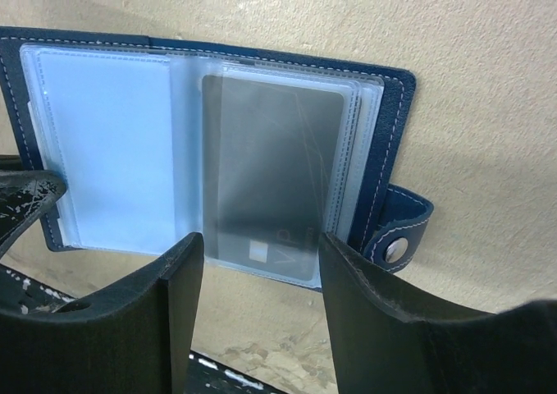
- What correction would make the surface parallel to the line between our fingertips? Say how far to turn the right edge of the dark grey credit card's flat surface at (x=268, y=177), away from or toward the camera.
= Turn it away from the camera by 14°
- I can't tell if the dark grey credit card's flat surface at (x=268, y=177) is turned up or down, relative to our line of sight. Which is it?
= Down
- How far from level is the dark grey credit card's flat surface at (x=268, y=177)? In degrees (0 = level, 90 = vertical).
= 5°
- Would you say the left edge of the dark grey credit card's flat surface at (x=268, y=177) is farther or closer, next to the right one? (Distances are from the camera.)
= Farther
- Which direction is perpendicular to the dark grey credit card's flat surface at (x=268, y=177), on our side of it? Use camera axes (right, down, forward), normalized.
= x=-0.20, y=0.43, z=-0.88
